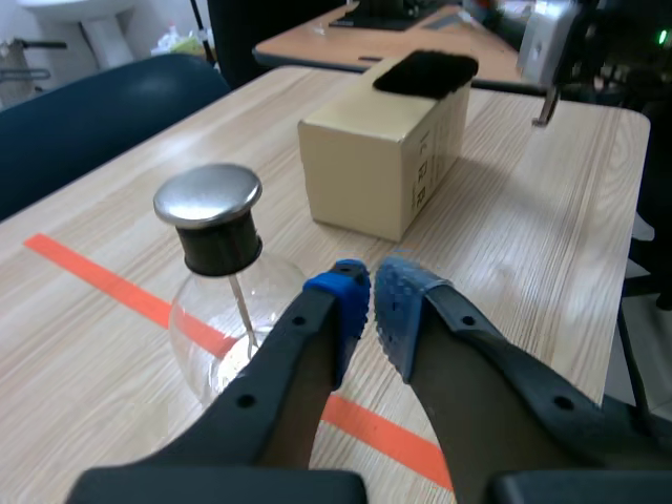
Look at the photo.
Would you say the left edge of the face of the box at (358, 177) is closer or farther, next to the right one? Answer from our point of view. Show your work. Normal (right, down, forward): [-0.48, 0.61, -0.63]
Result: Farther
